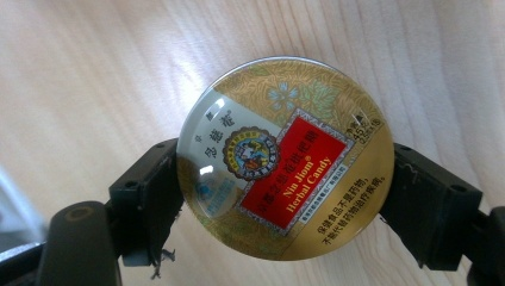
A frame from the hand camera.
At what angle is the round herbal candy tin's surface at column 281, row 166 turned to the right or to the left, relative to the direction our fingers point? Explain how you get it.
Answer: Normal (right, down, forward): [-0.06, 0.25, -0.97]
Fingers: [-0.01, -0.31, 0.95]
Result: Left by 4°.
